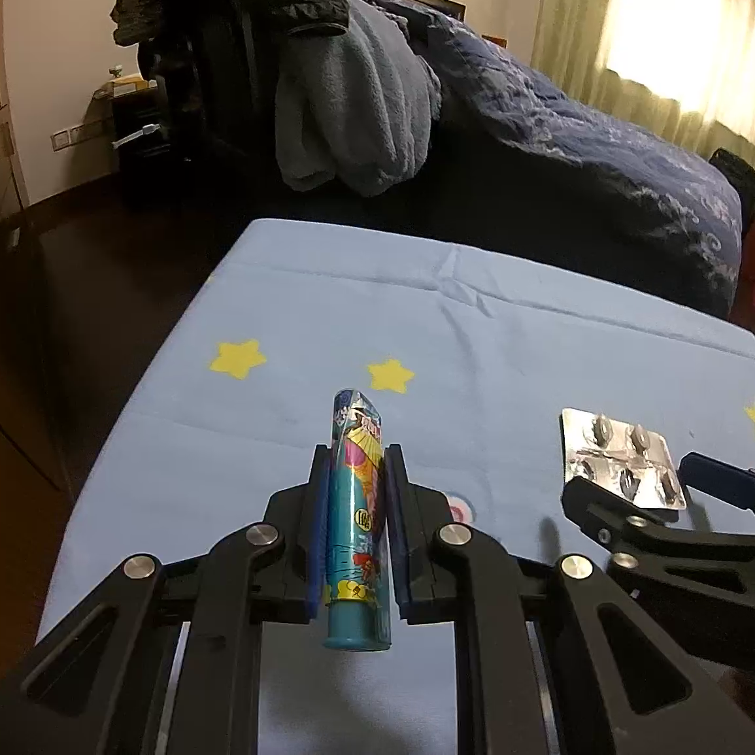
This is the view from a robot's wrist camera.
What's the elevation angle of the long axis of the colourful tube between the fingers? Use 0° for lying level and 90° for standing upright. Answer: 1°
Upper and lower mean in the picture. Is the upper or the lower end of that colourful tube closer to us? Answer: Lower
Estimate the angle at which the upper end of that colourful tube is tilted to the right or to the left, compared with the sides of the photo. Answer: Left by 1°
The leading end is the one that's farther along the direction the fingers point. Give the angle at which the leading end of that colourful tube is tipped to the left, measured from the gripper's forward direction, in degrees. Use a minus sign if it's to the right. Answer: 0
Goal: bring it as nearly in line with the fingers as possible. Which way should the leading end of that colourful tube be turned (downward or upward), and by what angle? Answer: Turn it down by 28°
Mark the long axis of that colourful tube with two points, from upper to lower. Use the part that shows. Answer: (355, 389) and (358, 650)
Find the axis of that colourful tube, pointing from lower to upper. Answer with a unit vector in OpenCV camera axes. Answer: [-0.05, -0.73, 0.68]
